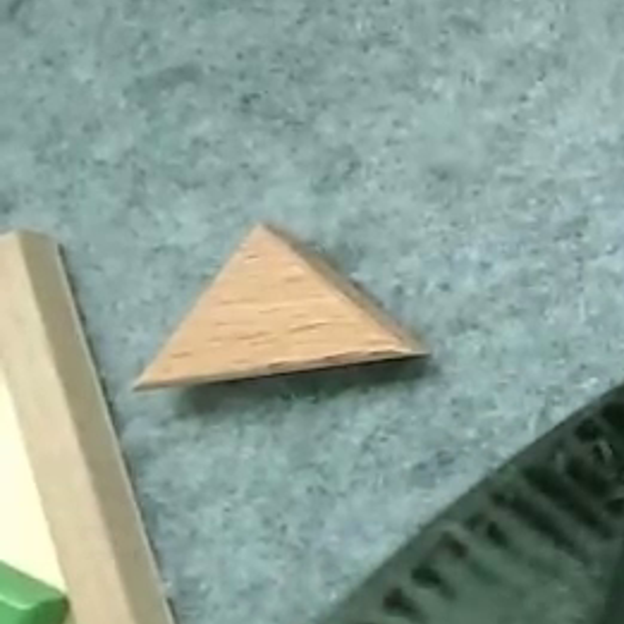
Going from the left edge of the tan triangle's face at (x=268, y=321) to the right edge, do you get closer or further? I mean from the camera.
Closer.
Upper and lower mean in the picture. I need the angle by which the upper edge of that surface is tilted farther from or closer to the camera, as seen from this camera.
3° farther from the camera.
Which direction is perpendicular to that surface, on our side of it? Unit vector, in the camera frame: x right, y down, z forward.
x=-0.48, y=-0.05, z=-0.87
